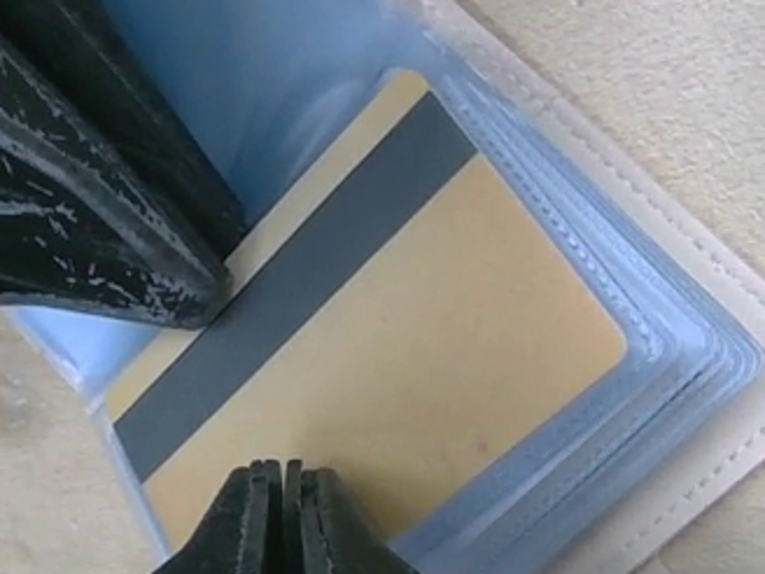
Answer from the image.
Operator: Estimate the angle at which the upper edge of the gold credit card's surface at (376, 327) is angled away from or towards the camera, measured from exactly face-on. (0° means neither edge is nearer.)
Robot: 5° towards the camera
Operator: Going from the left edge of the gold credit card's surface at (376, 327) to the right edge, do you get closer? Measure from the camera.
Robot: Yep
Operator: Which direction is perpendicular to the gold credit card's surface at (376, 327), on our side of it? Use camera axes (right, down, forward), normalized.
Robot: x=-0.36, y=0.05, z=-0.93
